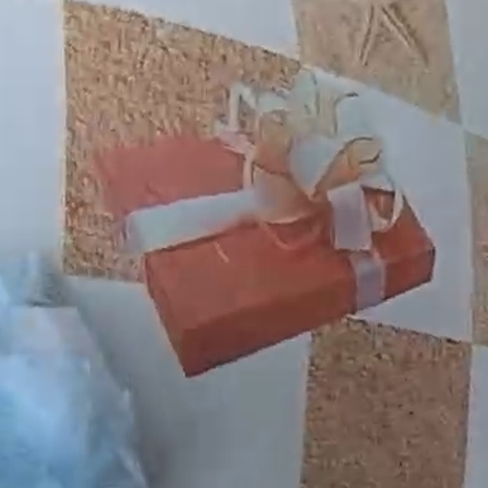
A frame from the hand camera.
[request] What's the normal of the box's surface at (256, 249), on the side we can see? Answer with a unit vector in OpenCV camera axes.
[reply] (0.57, -0.14, -0.81)
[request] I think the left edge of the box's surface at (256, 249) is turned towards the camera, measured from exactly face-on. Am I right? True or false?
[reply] true
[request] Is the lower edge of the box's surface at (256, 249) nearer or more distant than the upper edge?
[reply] nearer
